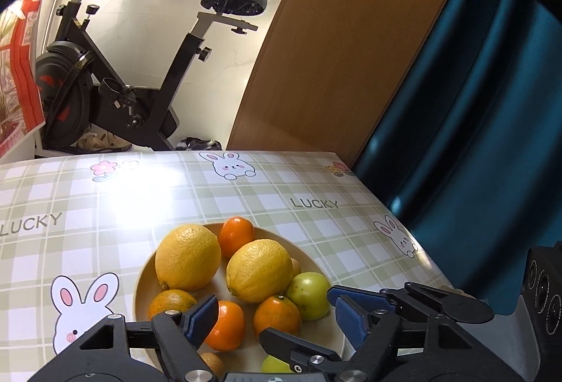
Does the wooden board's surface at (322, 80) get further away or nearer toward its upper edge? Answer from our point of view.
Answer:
nearer
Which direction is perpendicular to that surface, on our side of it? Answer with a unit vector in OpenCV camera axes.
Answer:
[-0.01, 0.59, -0.81]
